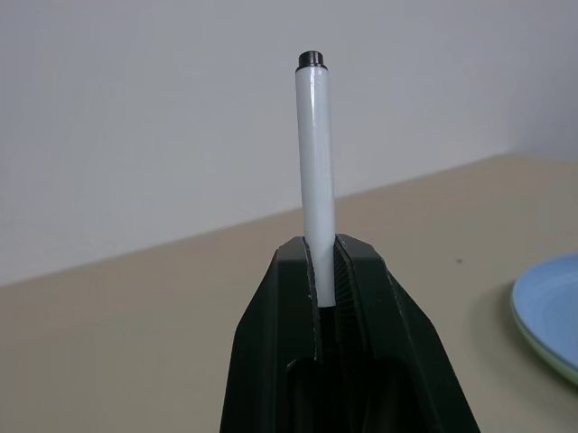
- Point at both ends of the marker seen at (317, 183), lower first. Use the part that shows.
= (324, 307) and (309, 51)
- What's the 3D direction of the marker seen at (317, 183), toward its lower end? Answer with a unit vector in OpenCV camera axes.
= x=0.05, y=0.99, z=-0.10
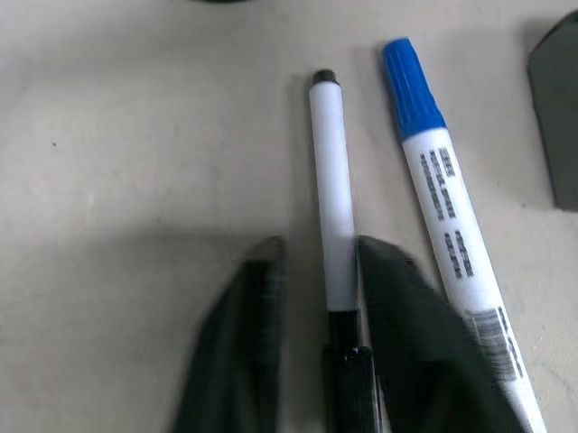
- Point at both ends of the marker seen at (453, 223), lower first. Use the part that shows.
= (525, 432) and (389, 43)
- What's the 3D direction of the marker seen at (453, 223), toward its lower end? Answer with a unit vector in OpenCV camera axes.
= x=0.26, y=0.95, z=-0.17
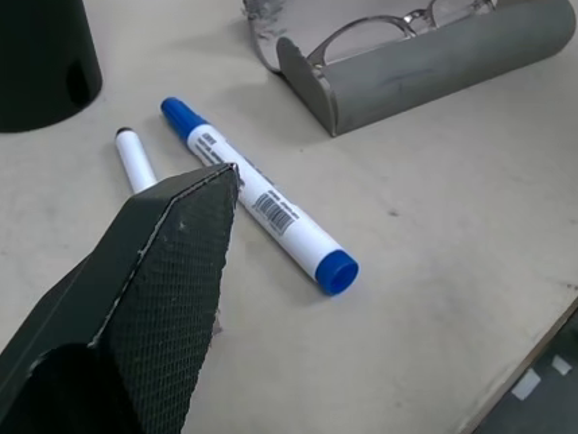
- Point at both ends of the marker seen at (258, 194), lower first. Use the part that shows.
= (348, 286) and (167, 98)
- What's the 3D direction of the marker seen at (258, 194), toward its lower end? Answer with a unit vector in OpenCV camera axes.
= x=0.55, y=0.57, z=-0.61
